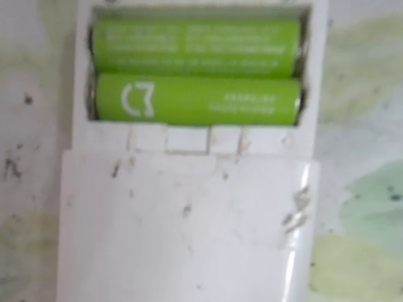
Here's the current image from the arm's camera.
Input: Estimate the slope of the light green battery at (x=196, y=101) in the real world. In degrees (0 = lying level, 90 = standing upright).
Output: 3 degrees
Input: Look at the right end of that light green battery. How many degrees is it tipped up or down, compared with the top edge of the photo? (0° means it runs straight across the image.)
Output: down by 1 degree
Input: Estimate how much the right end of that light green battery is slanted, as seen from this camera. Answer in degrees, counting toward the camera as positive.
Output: 3
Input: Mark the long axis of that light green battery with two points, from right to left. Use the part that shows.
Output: (x=301, y=102) and (x=95, y=99)
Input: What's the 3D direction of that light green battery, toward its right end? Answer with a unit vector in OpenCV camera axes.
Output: x=1.00, y=0.04, z=-0.03
